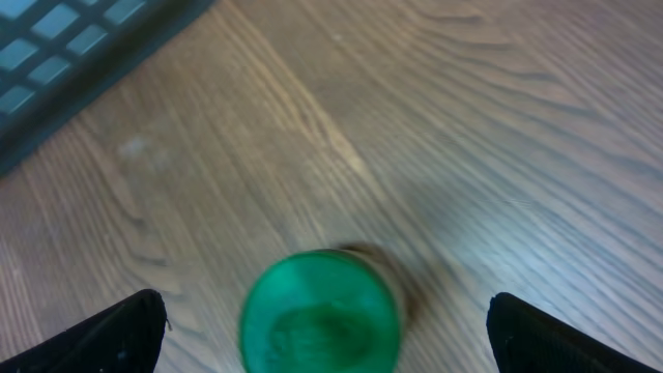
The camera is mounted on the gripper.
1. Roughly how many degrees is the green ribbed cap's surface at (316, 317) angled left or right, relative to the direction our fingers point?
Left by 17 deg
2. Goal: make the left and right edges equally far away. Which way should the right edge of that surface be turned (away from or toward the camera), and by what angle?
Turn it away from the camera by 17 deg
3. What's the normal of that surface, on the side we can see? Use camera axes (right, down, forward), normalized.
x=-0.24, y=-0.19, z=-0.95
